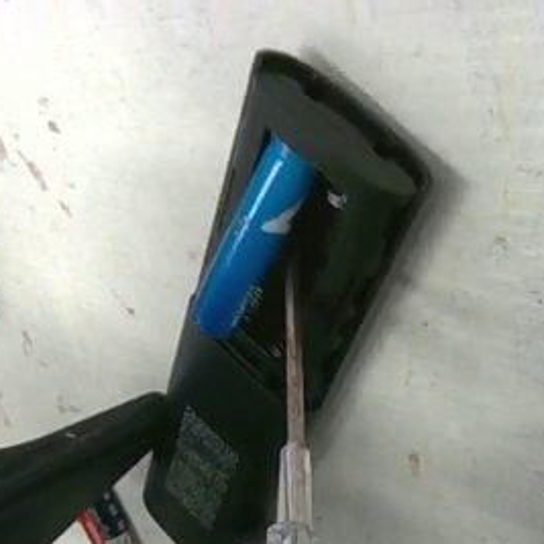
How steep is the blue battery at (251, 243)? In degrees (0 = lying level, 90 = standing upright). 6 degrees.
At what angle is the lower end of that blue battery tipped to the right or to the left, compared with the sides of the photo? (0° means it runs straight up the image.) 26 degrees left.
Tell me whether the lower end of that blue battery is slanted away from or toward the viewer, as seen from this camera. Away.
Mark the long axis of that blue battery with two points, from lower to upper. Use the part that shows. (207, 334) and (297, 149)
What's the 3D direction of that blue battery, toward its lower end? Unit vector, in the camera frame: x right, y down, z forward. [-0.37, 0.68, 0.63]
